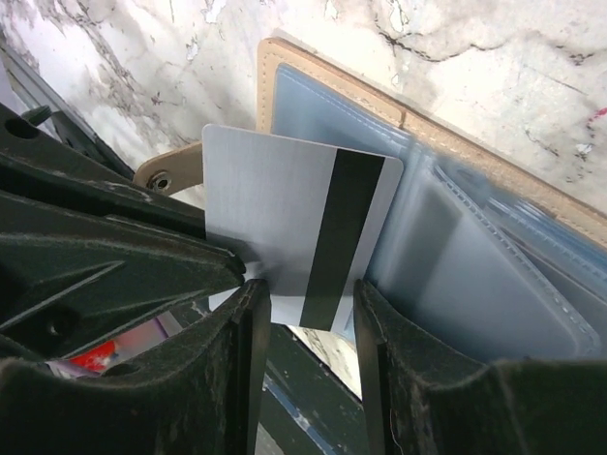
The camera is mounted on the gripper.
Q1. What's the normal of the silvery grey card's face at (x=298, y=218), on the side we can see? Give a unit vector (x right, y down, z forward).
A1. [-0.09, 0.60, -0.79]

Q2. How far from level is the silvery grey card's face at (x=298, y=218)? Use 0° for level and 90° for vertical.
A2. 43 degrees

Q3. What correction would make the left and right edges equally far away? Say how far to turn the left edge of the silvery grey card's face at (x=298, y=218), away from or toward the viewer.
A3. turn it 7 degrees toward the viewer

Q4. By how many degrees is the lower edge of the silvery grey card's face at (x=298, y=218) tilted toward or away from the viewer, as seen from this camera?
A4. 36 degrees away

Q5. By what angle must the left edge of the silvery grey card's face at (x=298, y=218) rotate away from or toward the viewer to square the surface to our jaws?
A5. turn it 3 degrees toward the viewer

